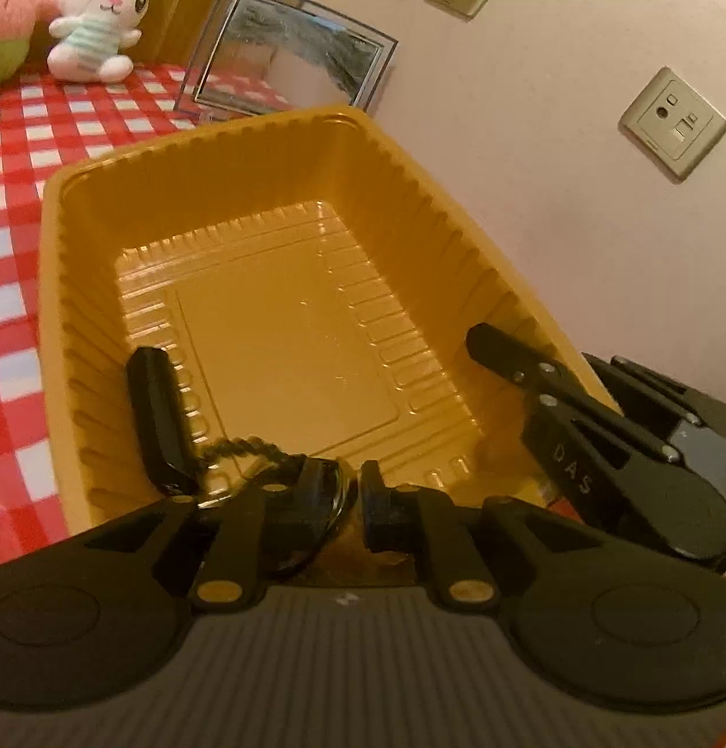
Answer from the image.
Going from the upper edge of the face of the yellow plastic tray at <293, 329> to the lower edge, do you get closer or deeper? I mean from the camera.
closer

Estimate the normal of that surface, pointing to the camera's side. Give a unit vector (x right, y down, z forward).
(0.23, -0.46, -0.86)

